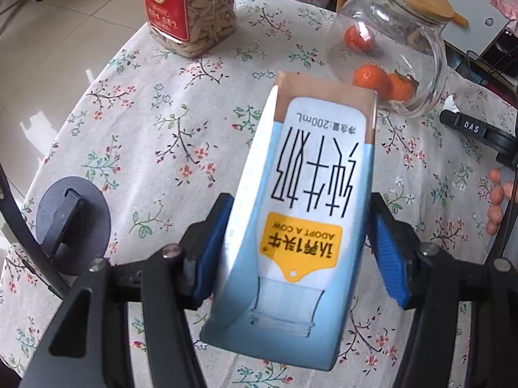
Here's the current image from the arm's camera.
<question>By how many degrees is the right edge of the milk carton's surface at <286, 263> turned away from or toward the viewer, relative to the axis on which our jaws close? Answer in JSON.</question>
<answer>{"direction": "away", "degrees": 4}</answer>
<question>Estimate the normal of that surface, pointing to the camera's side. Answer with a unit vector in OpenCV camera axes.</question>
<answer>x=-0.05, y=-0.26, z=-0.96</answer>
